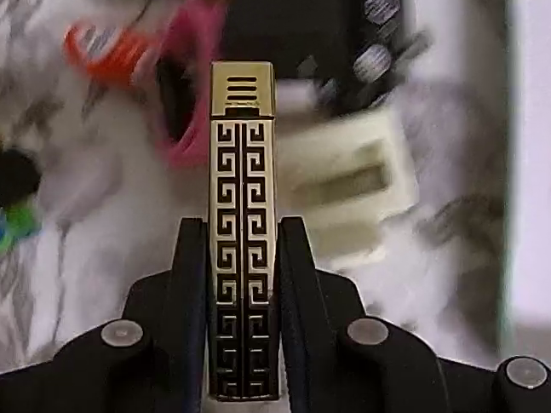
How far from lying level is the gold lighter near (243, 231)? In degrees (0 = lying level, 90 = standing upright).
2 deg
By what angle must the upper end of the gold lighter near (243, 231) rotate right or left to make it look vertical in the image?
turn it 1 deg right
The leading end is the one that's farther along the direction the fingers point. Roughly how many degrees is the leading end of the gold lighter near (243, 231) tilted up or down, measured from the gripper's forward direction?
55 deg up
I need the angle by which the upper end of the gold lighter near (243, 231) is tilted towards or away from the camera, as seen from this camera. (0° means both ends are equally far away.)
6 deg away from the camera
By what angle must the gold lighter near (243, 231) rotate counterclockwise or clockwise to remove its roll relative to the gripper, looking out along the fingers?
turn it 1 deg clockwise
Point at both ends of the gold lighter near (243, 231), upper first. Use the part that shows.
(240, 61) and (245, 400)
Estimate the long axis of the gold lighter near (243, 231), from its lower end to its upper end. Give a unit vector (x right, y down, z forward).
x=-0.03, y=-0.99, z=0.14
